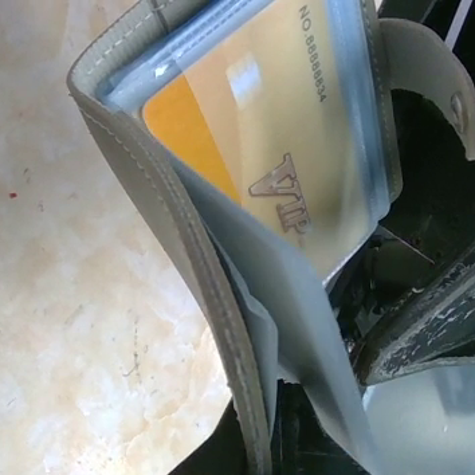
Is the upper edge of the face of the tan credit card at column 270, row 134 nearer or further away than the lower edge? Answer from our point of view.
nearer
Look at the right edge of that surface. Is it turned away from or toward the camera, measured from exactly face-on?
away from the camera
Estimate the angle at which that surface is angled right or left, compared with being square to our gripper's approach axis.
42 deg right
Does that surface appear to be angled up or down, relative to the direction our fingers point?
up
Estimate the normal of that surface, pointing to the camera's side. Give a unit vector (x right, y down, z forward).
(0.61, 0.32, -0.73)
